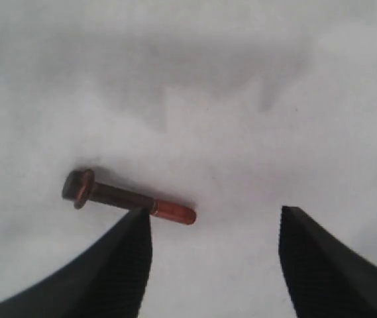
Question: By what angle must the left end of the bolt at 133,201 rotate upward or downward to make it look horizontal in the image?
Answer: turn it down by 14°

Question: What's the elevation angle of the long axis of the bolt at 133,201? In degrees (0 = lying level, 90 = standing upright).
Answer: 10°

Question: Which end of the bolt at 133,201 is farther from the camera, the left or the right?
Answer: right

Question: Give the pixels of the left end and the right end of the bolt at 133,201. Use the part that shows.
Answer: 64,183 and 196,217

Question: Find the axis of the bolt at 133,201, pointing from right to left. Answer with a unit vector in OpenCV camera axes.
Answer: [-0.78, -0.30, -0.54]

